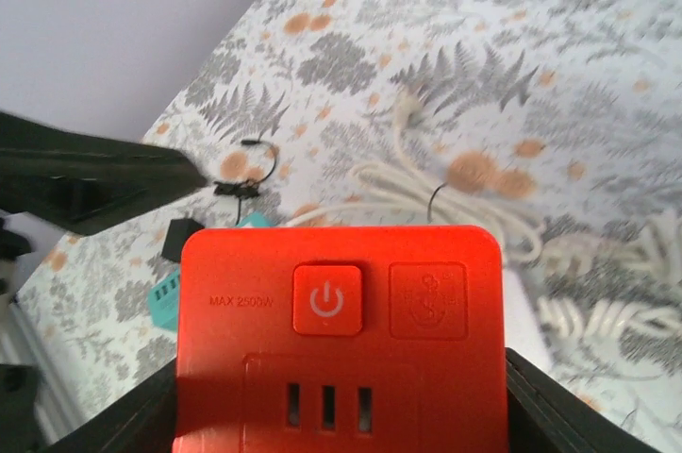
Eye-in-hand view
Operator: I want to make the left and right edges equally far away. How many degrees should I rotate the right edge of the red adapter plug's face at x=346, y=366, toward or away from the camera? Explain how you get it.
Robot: Normal (right, down, forward): (-0.16, -0.13, -0.98)
Result: turn it 9 deg away from the camera
